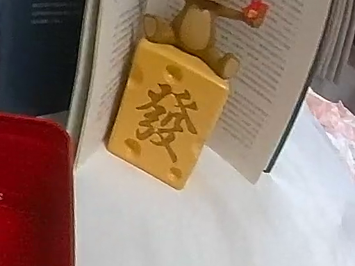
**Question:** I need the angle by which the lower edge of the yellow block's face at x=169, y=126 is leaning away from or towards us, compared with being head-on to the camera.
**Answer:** 24 degrees away

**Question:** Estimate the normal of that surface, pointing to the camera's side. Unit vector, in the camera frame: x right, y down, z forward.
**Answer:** [-0.13, 0.41, -0.90]

